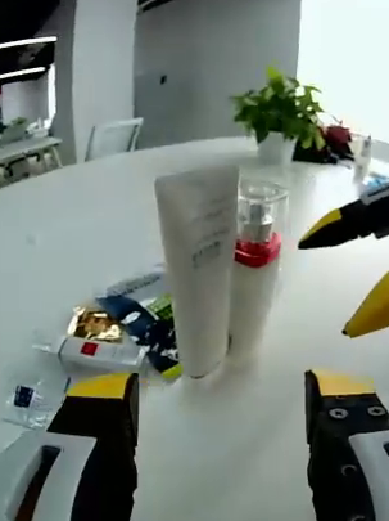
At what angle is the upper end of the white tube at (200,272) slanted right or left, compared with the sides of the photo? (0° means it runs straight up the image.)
3° left

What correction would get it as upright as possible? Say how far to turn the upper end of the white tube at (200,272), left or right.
Turn it 3° right

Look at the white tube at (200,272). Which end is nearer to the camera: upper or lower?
Upper

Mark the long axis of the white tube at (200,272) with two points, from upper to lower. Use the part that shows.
(195,167) and (206,376)

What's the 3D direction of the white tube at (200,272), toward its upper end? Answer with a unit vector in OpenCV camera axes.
[-0.05, -0.86, -0.50]

